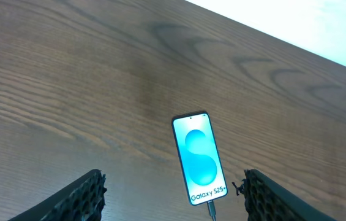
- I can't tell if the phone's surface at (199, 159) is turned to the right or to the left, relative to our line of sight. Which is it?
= Right
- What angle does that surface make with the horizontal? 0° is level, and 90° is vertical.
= 1°
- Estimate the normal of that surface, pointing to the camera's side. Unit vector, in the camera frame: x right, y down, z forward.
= [0.22, -0.20, -0.96]
